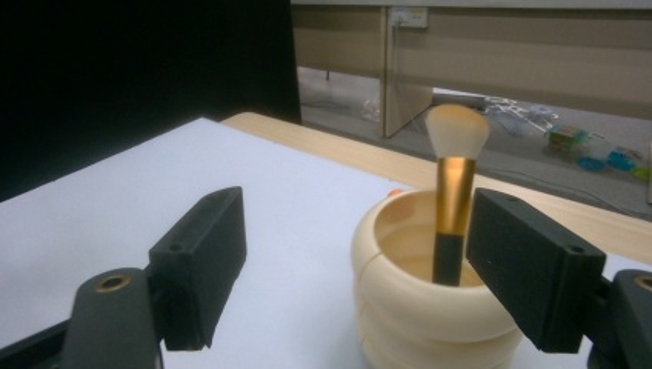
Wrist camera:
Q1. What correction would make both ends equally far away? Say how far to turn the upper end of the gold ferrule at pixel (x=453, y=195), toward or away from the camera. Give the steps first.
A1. Ends: upper (x=456, y=157); lower (x=450, y=234)
Axis, lower to upper (right, down, forward): [0.08, -1.00, 0.01]
Result: 0 deg.

